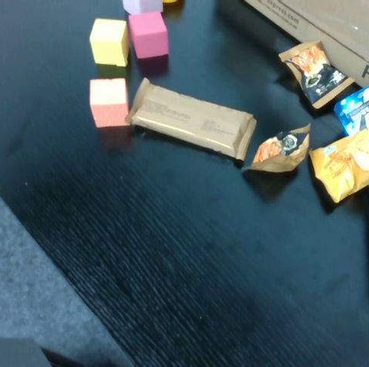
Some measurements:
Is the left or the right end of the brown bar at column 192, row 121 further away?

the left end

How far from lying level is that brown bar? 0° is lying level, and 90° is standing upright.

1 deg

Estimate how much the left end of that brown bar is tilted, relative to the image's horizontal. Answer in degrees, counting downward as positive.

-18

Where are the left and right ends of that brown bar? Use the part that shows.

column 131, row 101 and column 251, row 140

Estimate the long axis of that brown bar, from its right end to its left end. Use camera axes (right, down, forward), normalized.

(-0.93, -0.32, 0.18)

